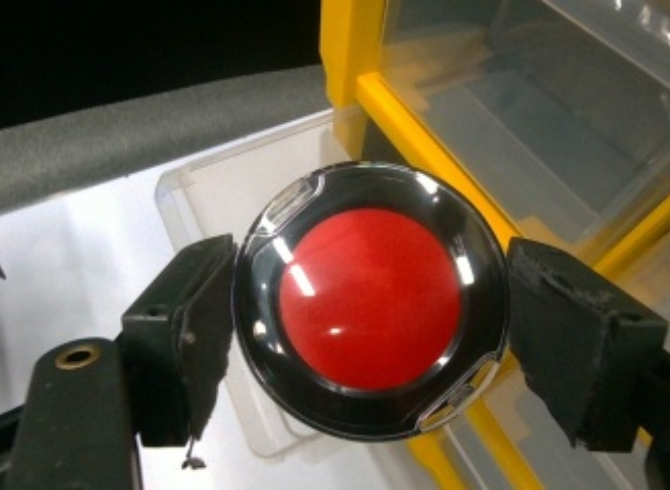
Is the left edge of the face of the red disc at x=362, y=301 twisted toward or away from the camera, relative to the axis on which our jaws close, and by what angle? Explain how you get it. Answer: Normal (right, down, forward): x=0.00, y=-0.13, z=-0.99
Line between the fingertips: x=1.00, y=0.01, z=0.03
Result: away from the camera by 2°
